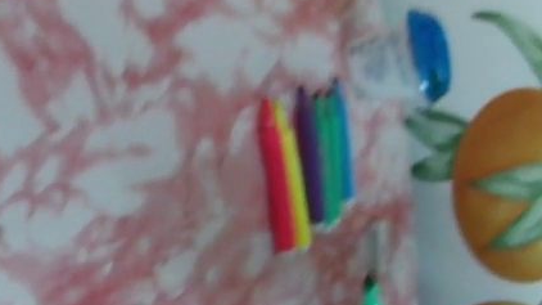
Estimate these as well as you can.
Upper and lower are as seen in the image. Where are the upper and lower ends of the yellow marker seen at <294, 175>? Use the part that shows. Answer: <280, 101> and <305, 249>
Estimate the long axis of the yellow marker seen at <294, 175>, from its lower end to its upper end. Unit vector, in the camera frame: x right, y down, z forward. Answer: [-0.20, -0.98, -0.09]
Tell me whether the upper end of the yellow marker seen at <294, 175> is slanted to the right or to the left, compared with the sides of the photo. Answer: to the left
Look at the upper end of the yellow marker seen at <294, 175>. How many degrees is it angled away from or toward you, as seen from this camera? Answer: 8° toward me
